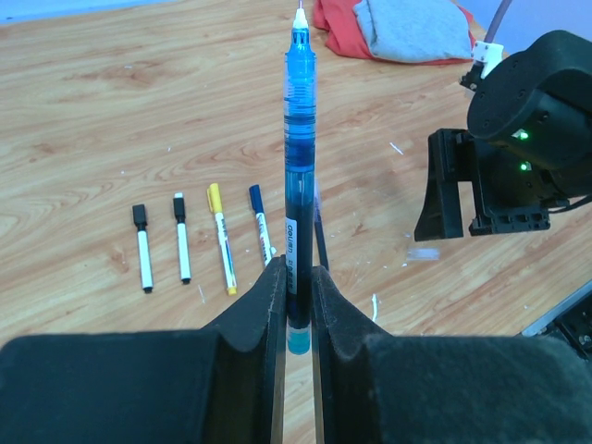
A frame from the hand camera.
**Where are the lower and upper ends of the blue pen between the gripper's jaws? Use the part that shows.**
(299, 353) and (300, 1)

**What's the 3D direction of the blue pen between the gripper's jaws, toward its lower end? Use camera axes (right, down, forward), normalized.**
[0.00, 0.93, 0.36]

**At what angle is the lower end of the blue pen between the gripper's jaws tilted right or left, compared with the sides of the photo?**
0 degrees

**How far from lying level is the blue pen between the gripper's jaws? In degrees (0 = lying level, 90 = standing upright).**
48 degrees

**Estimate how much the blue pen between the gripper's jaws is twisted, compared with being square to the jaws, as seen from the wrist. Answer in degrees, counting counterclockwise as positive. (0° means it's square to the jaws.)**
1

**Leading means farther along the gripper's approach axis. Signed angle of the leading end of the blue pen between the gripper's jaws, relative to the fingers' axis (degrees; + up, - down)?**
62

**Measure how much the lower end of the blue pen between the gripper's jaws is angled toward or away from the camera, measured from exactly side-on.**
Away by 19 degrees

